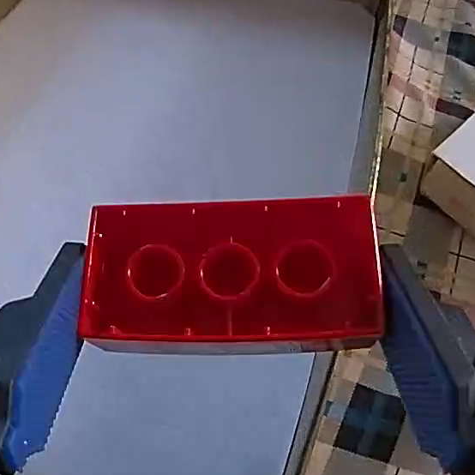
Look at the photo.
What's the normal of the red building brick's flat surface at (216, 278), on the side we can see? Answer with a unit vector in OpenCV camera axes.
(-0.10, -0.28, -0.96)
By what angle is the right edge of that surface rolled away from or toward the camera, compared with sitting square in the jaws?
7 degrees toward
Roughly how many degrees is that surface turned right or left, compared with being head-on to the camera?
8 degrees left
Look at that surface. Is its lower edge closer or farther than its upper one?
closer
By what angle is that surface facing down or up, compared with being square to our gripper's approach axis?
44 degrees up
